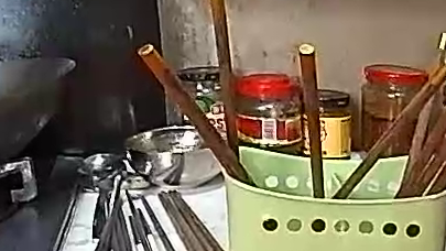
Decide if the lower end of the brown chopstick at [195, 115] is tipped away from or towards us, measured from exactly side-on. away
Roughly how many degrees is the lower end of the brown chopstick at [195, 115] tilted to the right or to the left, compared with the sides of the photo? right by 37 deg
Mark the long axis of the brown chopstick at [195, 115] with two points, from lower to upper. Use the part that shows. [247, 185] and [141, 47]
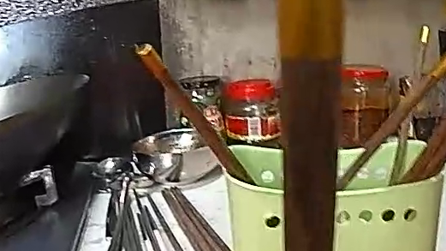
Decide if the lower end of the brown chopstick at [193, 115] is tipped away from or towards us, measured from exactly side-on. away
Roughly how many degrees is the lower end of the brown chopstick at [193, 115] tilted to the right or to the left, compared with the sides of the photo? right by 38 deg
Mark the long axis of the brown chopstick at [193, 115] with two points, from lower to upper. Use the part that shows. [248, 186] and [138, 45]
